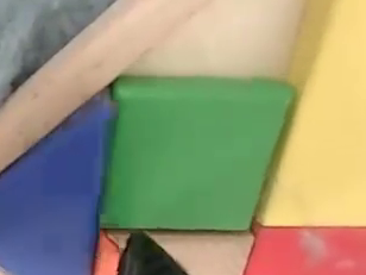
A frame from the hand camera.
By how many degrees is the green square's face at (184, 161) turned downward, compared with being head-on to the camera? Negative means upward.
31

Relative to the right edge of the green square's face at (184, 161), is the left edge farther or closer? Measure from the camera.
Closer.

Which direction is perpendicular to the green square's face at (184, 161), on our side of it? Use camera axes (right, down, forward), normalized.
[0.25, 0.46, -0.85]

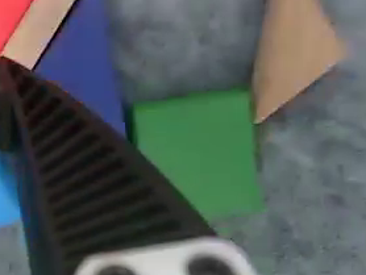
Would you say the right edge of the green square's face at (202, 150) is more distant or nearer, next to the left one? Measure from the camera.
More distant.

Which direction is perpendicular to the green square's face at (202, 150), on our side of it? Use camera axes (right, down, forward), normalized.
[0.34, 0.32, -0.88]

